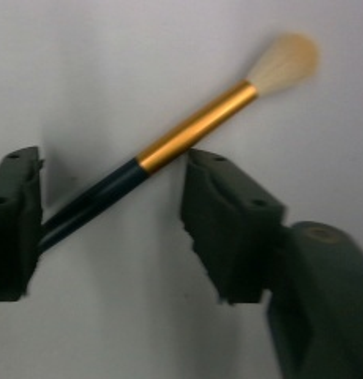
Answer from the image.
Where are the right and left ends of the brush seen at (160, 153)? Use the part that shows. (314, 42) and (35, 243)
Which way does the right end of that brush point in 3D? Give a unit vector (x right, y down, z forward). [0.82, -0.58, 0.00]
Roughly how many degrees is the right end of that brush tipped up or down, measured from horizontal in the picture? Up by 36 deg
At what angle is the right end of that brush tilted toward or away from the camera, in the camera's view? Away from the camera by 1 deg
